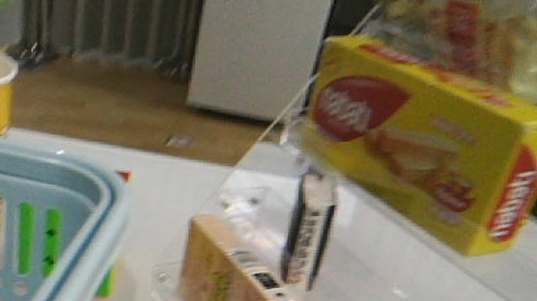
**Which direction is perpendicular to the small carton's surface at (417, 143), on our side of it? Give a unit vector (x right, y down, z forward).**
[-0.83, 0.04, -0.56]

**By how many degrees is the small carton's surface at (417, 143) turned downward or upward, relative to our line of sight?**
down by 2 deg

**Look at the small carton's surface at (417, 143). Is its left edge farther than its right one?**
yes

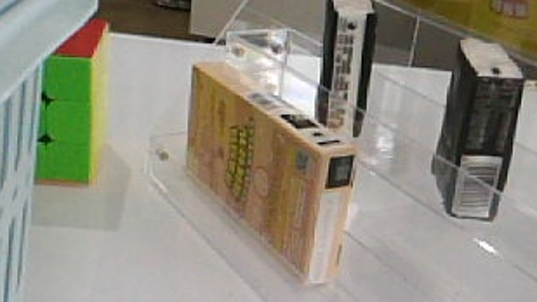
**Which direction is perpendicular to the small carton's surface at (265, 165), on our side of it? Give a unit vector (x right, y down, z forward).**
[-0.85, 0.10, -0.52]

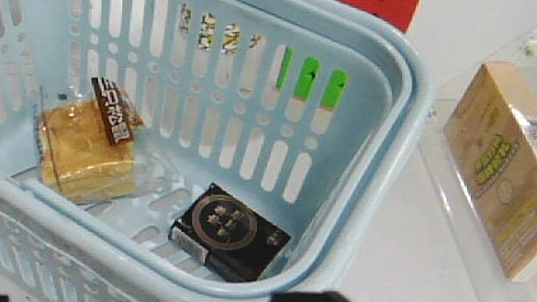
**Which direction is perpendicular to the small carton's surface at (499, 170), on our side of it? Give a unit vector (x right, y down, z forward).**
[-0.96, -0.04, -0.27]

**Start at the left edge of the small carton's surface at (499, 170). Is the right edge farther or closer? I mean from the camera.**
closer

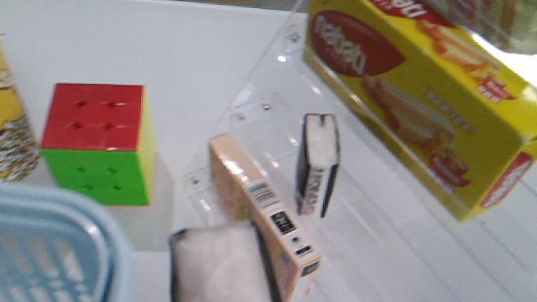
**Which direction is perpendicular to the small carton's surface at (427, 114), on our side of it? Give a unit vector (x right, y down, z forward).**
[-0.84, 0.38, -0.39]

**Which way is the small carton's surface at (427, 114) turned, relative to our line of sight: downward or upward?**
down

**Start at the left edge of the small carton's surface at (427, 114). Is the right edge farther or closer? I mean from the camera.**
closer

